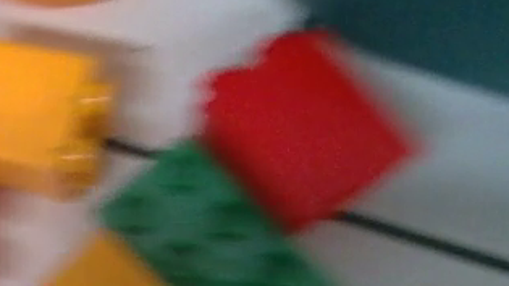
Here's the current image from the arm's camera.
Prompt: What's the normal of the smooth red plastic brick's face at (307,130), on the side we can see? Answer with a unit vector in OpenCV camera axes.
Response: x=0.15, y=-0.33, z=-0.93

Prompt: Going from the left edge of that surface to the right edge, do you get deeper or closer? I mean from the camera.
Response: deeper

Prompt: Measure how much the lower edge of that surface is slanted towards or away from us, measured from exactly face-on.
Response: 20° towards

